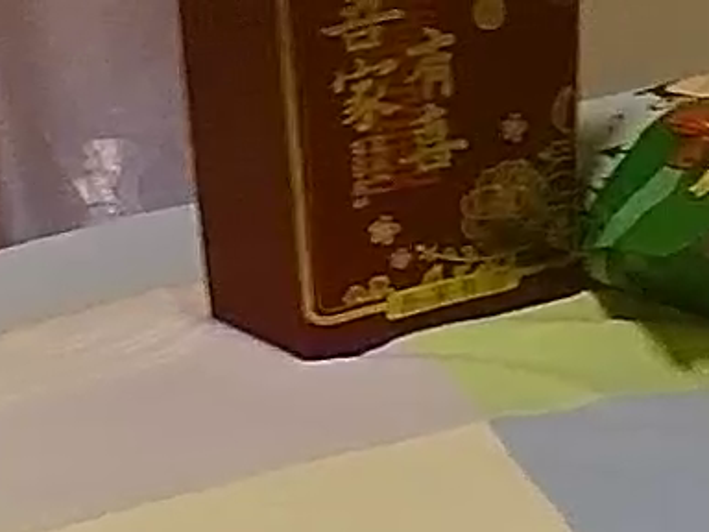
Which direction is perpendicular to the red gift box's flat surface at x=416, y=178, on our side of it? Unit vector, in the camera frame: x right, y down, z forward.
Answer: (0.52, 0.22, -0.83)
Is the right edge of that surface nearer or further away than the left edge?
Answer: Further away
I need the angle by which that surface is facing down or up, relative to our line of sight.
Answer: 12 degrees down
